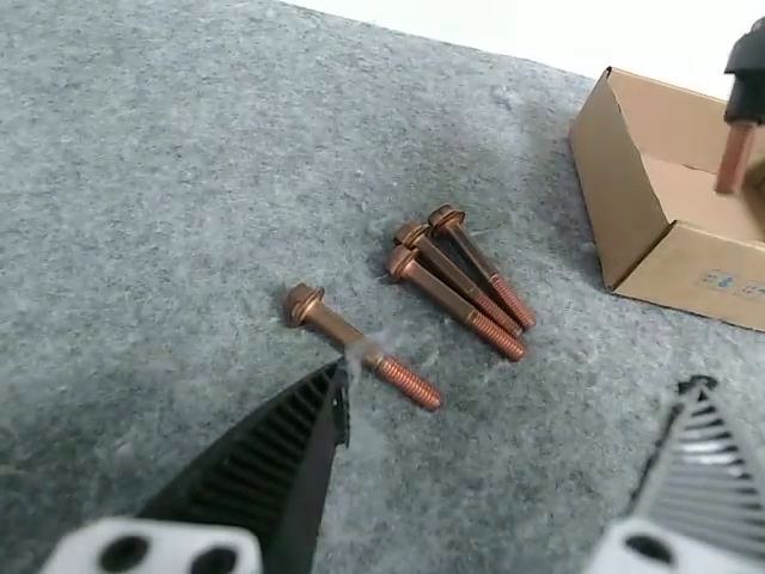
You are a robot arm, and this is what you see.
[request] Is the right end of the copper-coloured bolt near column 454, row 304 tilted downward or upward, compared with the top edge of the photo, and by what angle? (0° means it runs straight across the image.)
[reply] 38° down
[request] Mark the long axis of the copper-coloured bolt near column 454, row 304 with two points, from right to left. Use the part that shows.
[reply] column 522, row 356 and column 390, row 253
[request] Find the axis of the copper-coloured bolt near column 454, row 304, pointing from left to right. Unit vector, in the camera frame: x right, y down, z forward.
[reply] (0.77, 0.62, -0.16)
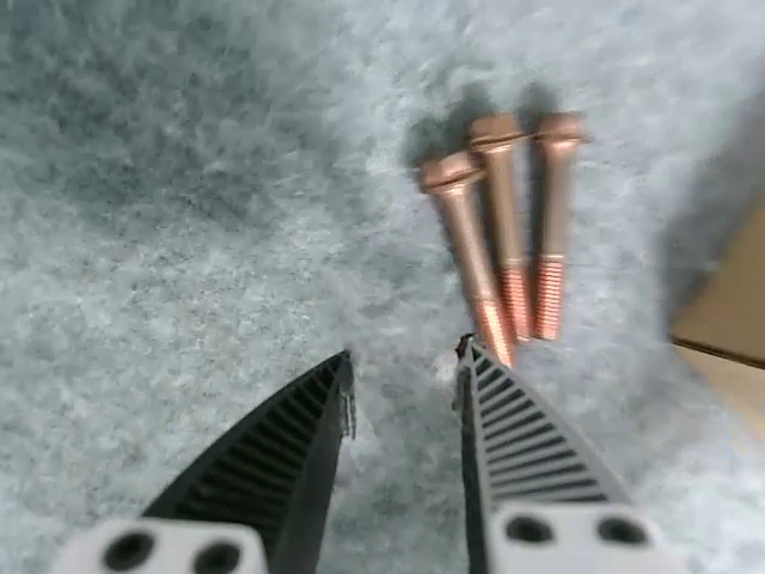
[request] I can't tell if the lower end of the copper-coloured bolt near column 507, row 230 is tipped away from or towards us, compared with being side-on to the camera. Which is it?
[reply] away
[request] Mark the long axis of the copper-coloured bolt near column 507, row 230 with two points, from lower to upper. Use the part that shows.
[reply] column 521, row 340 and column 492, row 115
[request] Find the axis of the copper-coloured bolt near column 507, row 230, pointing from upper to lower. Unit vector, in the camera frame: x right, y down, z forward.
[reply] (0.19, 0.95, 0.27)
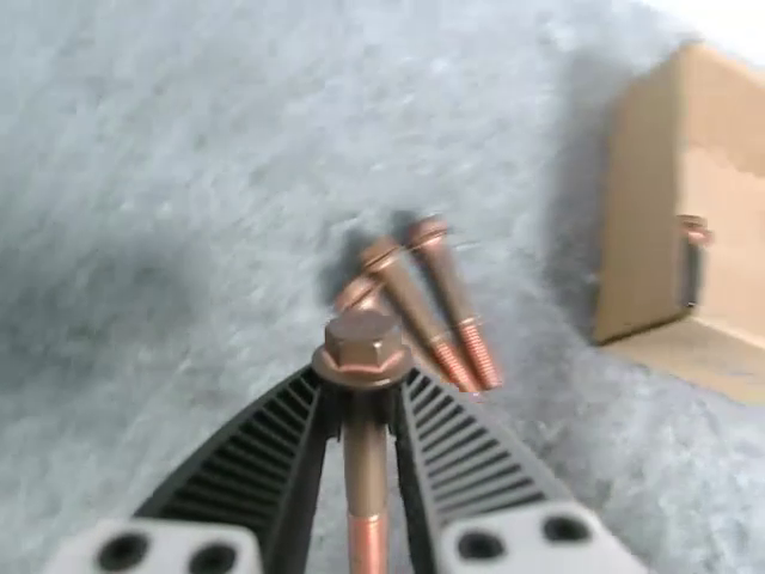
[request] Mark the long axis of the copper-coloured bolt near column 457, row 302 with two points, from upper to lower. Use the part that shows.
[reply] column 421, row 220 and column 493, row 388
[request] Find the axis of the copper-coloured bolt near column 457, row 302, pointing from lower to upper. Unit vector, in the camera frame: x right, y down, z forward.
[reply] (-0.37, -0.92, 0.14)
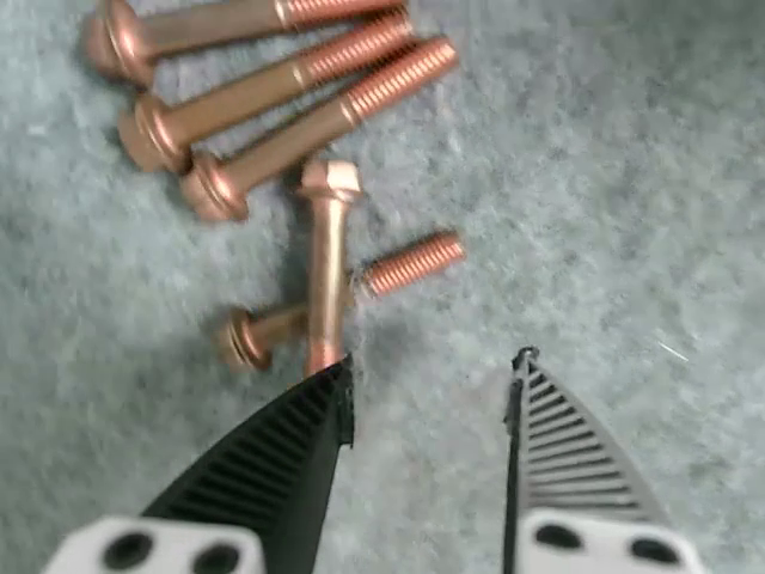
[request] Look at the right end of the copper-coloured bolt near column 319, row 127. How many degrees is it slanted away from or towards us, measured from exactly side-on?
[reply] 7° towards
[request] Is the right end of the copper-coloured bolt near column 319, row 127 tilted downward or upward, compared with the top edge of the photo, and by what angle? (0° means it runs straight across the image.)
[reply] 32° up
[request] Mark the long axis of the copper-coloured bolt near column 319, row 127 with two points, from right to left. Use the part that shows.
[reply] column 452, row 44 and column 191, row 206
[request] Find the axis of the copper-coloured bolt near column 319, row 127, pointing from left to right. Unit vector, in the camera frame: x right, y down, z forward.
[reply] (0.86, -0.48, -0.17)
